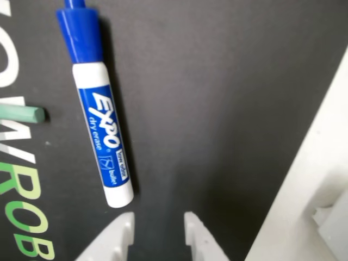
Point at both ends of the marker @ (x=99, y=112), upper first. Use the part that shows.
(x=73, y=0) and (x=121, y=206)

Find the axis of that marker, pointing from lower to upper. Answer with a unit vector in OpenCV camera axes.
(-0.08, -0.93, -0.37)

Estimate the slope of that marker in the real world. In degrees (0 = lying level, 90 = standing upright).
2°

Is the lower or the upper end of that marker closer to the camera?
upper

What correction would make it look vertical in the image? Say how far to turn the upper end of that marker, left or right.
turn it right by 13°

